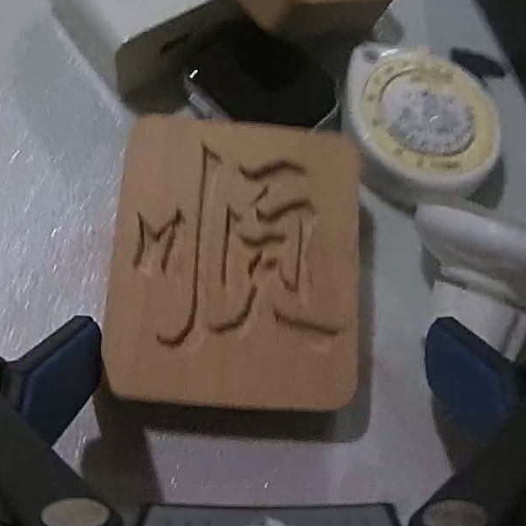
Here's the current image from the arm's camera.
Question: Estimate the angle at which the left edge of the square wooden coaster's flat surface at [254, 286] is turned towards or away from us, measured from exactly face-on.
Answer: Towards us by 5 degrees

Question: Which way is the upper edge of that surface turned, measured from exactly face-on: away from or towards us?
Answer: Away from us

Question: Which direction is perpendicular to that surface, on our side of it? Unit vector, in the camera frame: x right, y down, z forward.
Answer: x=0.10, y=-0.28, z=-0.95

